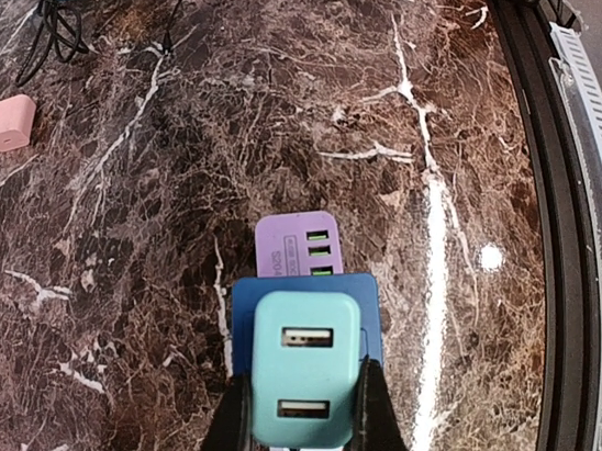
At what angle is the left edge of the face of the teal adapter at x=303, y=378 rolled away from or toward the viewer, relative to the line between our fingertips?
4° away
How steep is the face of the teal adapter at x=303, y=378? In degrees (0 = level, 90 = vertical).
11°
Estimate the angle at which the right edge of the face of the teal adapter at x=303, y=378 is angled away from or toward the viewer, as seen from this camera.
1° away
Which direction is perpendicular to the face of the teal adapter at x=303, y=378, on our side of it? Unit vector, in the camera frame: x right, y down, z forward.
[0.00, -0.14, -0.99]
